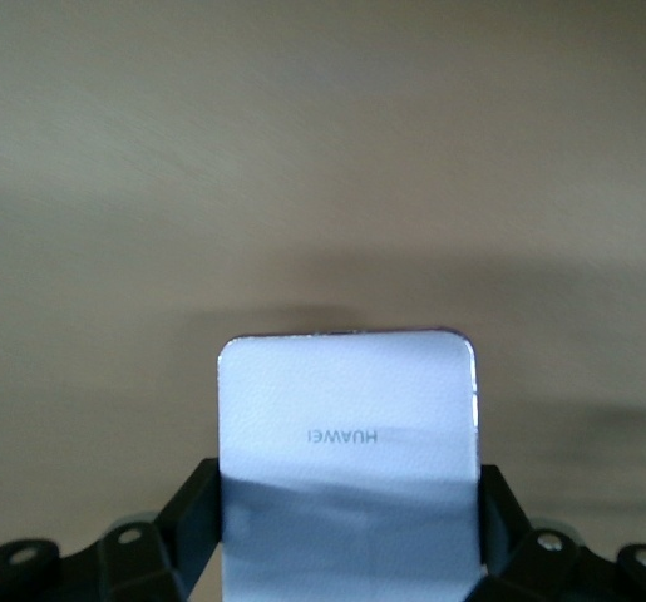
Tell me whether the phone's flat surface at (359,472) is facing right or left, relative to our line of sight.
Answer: Left
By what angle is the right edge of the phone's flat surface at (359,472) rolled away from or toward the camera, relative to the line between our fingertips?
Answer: Toward by 5 degrees
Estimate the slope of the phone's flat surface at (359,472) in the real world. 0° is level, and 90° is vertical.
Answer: 16 degrees
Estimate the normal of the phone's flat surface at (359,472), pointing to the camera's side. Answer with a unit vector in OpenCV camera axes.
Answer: x=-0.22, y=-0.08, z=-0.97
